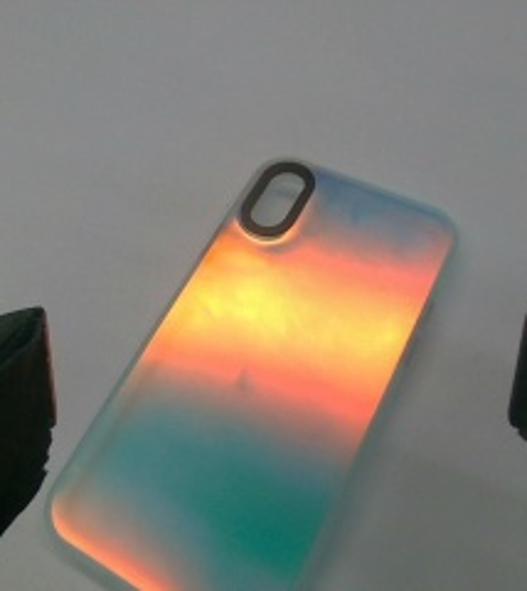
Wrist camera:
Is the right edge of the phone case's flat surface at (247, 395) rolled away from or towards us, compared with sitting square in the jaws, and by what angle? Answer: 6 deg towards us
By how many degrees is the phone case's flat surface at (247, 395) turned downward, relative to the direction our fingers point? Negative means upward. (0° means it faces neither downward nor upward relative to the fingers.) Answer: -41
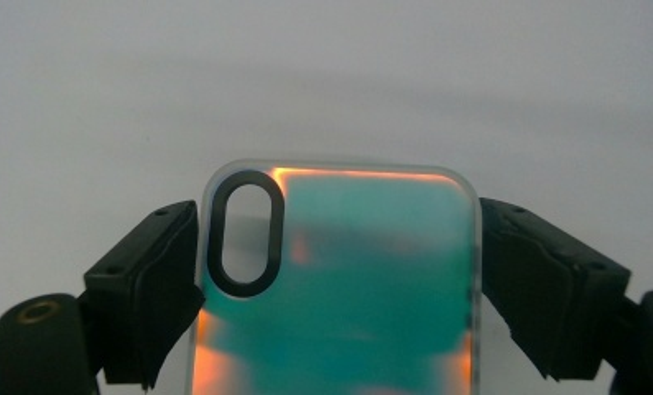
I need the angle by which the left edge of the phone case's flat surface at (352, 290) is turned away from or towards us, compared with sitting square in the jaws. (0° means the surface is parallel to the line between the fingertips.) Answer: 1 deg away from us
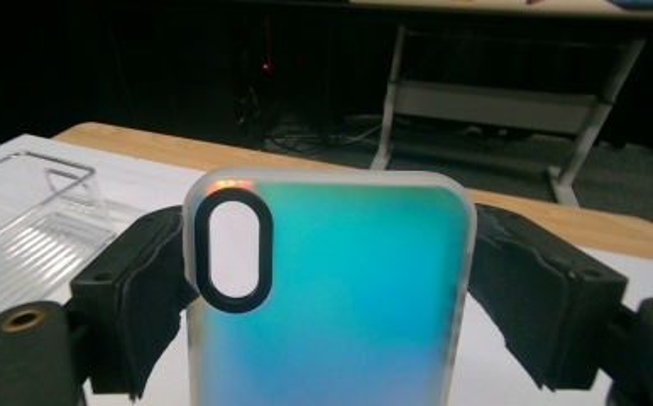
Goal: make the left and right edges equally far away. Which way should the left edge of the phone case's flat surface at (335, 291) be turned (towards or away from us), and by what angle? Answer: turn it 7 deg away from us
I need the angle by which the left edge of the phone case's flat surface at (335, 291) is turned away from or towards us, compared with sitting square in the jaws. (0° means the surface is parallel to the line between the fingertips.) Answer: 0 deg
